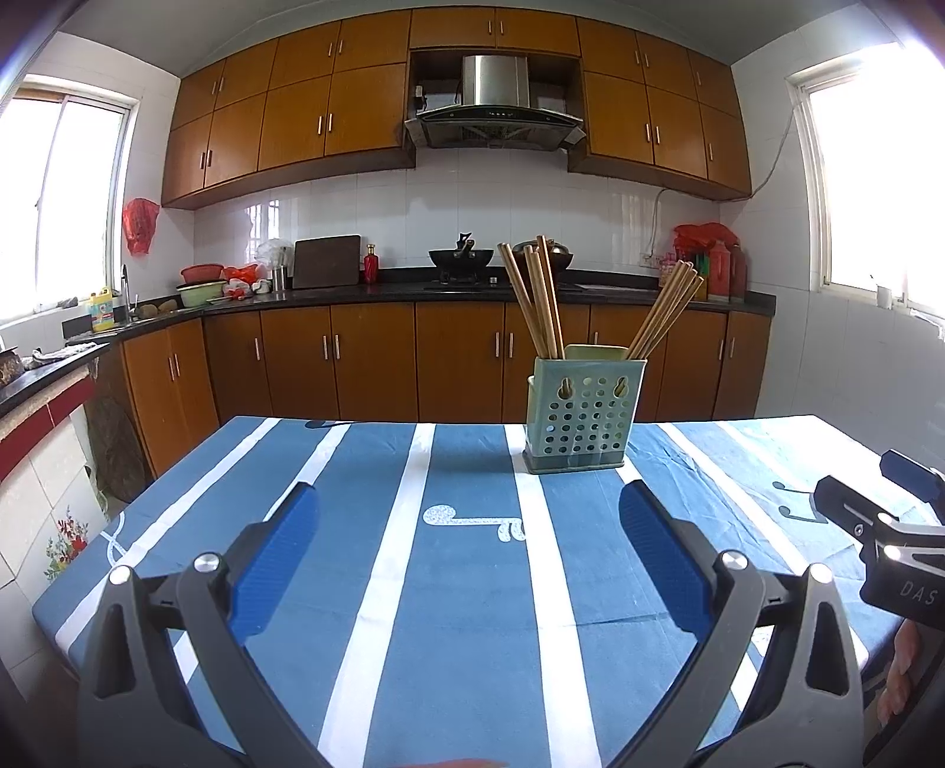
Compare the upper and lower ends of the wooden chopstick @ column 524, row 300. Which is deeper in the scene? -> The lower end.
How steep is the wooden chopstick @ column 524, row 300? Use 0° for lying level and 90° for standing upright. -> 66°.
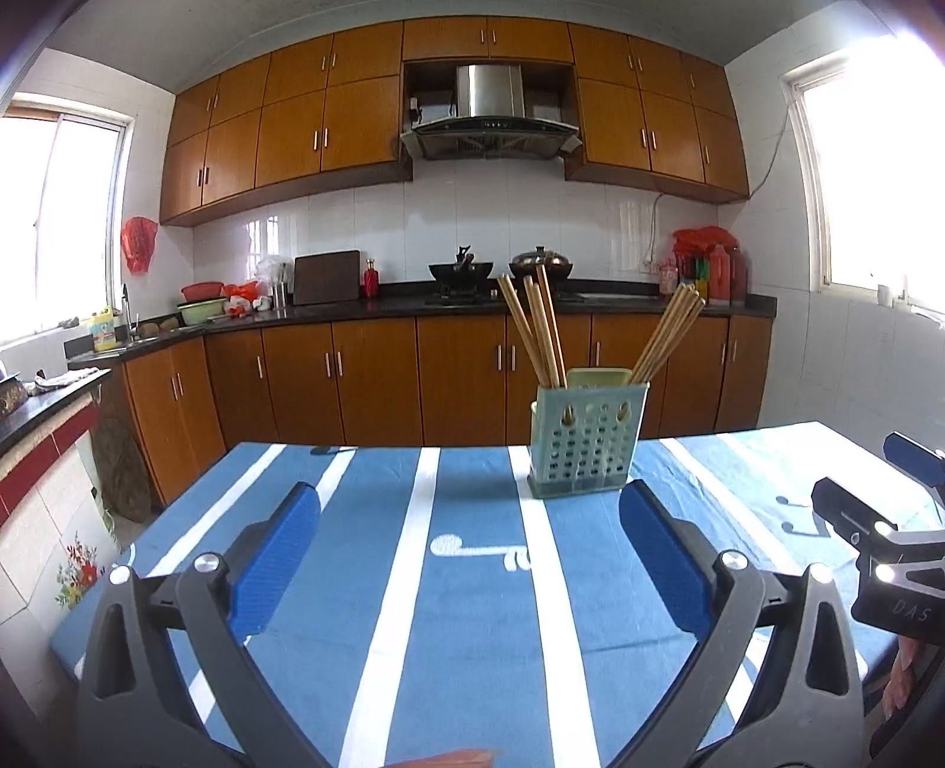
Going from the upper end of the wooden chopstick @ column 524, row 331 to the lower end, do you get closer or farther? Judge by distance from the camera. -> Farther.
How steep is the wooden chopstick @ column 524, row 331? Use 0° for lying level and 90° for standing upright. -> 59°.
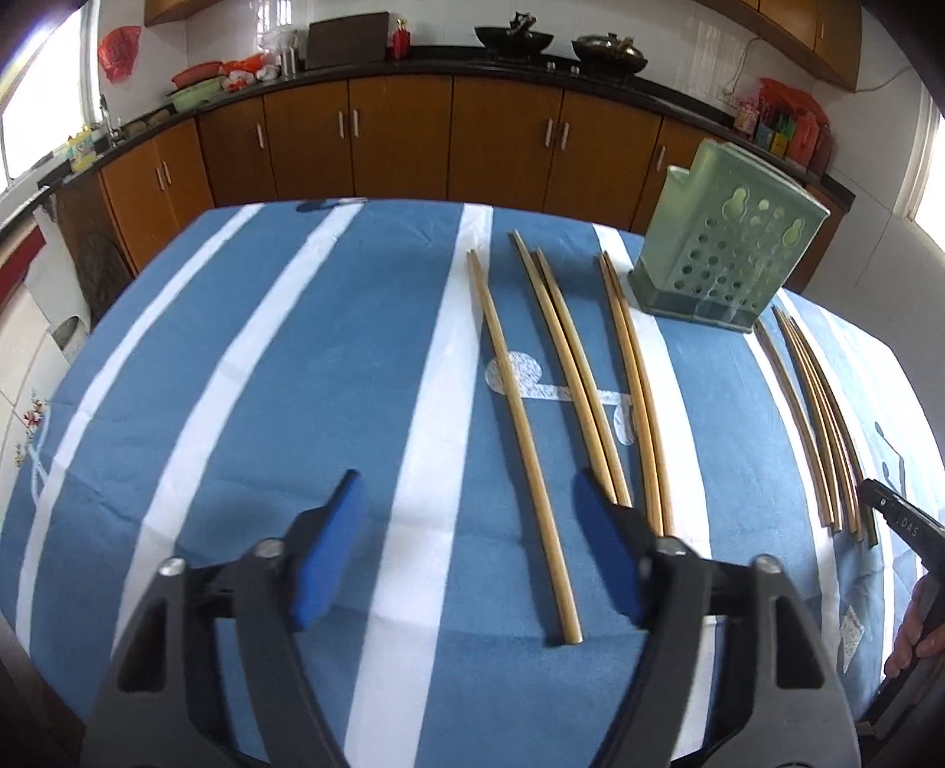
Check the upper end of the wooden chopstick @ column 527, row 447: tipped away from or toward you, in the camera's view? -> Away from me.
